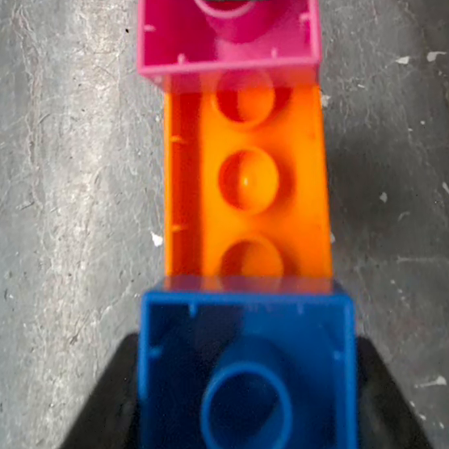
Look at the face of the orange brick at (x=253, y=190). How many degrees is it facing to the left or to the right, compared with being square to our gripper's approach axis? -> 8 degrees to the left
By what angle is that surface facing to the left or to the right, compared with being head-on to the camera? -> 7 degrees to the left
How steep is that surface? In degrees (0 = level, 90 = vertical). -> 0 degrees
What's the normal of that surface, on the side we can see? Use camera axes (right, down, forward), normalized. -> [-0.16, 0.06, -0.98]
